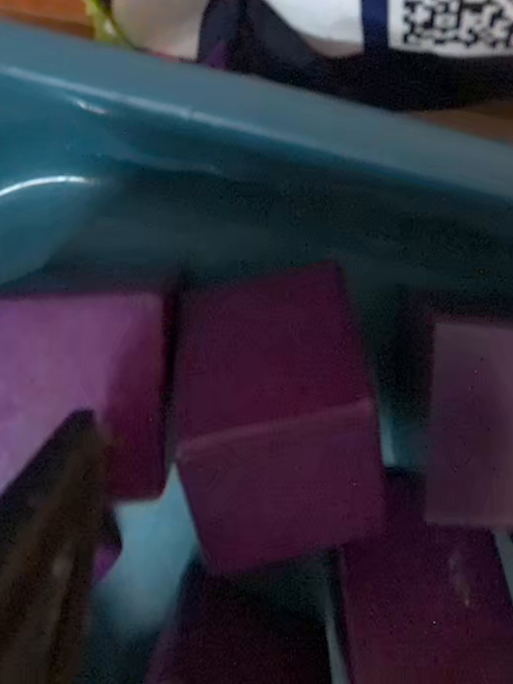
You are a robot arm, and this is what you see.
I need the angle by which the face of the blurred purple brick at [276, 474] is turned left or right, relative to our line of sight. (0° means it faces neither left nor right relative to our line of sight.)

Right by 6 degrees.

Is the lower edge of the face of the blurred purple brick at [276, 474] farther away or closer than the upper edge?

Farther away.

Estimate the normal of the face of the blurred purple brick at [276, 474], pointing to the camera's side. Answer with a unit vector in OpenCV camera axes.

[0.05, 0.57, -0.82]

